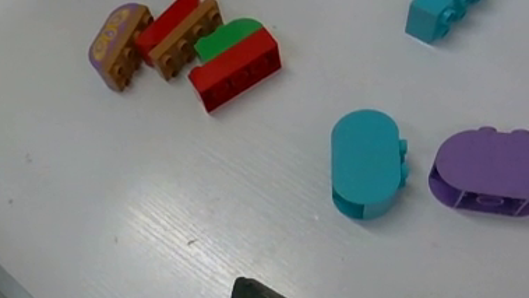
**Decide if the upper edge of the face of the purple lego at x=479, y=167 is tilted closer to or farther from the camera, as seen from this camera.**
farther

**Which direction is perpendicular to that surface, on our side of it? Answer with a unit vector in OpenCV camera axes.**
[-0.14, -0.42, -0.90]

